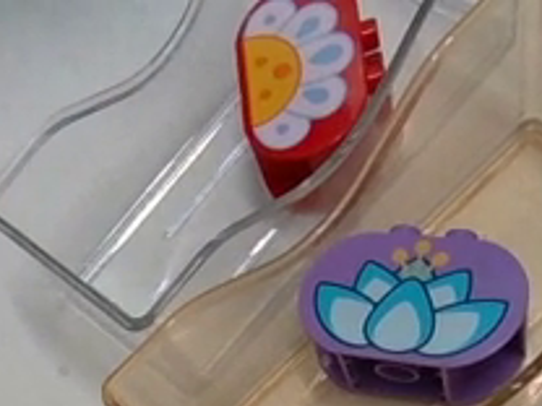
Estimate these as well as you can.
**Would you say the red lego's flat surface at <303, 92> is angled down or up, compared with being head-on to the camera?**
Up.

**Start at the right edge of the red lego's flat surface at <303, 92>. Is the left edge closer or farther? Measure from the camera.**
Farther.

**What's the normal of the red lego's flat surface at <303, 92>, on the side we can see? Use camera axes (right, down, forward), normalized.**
x=-0.22, y=-0.49, z=-0.84

